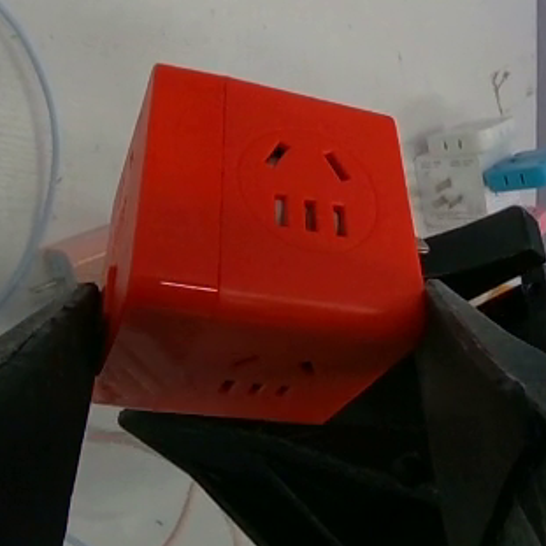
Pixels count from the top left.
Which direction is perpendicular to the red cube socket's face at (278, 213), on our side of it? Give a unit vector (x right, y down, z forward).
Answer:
(0.33, -0.45, -0.83)
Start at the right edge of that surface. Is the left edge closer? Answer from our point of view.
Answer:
Yes.
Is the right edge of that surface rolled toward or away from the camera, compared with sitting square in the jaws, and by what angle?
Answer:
20° away from the camera.
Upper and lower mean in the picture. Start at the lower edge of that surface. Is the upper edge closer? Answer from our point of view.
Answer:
No.
